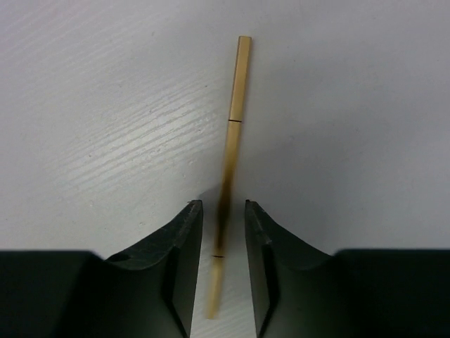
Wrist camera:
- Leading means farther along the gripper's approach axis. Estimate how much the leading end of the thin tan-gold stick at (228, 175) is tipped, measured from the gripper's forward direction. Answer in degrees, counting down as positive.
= -53
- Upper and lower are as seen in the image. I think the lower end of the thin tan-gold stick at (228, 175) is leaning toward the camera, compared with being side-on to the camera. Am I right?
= no
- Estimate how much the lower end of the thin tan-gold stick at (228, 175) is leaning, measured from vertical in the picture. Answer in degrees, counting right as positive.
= -7
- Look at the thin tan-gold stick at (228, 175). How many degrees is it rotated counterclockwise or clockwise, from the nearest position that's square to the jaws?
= 9° clockwise
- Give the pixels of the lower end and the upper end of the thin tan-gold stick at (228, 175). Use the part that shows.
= (210, 318) and (245, 36)
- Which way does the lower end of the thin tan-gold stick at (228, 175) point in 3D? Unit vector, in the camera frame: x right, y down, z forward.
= [-0.12, 0.97, 0.20]
